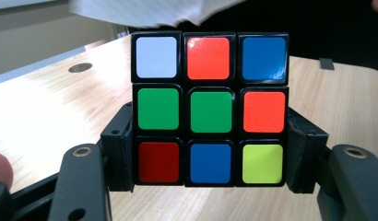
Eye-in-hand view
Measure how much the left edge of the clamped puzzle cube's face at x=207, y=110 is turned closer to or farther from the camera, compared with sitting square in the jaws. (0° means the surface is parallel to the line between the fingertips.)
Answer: Farther by 3 degrees
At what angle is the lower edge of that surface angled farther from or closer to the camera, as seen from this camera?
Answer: Farther by 6 degrees
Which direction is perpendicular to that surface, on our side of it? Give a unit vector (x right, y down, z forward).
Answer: [-0.02, 0.10, -1.00]
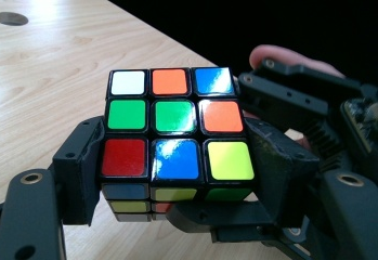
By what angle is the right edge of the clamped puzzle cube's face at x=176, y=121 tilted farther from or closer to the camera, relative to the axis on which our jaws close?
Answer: Closer by 2 degrees
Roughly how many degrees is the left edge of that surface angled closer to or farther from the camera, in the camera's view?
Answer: Closer by 4 degrees
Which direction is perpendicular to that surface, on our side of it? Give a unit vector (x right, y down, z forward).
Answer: [0.10, -0.50, -0.86]
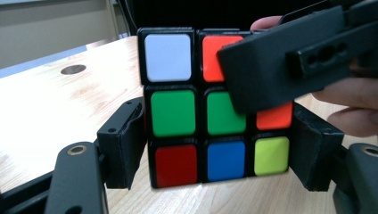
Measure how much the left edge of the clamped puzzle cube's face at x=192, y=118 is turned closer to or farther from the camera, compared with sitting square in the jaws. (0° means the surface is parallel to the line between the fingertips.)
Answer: Closer by 7 degrees
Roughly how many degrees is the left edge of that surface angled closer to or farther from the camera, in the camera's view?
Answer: Closer by 8 degrees
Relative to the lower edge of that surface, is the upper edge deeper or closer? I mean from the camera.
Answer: Closer
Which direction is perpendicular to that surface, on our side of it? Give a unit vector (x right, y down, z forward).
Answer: [0.12, 0.21, -0.97]
